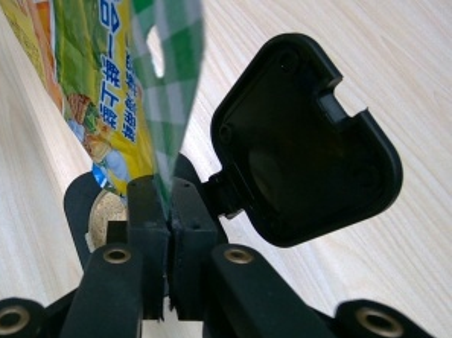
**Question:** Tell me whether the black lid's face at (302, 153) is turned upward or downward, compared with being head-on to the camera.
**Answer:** downward

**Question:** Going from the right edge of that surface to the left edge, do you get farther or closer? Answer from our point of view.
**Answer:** farther

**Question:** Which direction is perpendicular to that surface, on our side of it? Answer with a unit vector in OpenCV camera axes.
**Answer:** (-0.80, 0.22, -0.55)

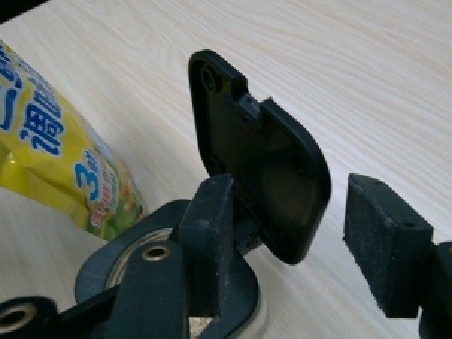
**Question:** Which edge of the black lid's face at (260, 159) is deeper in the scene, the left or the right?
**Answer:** the left edge

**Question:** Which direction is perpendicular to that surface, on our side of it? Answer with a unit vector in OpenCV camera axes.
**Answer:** (-0.84, 0.45, -0.31)

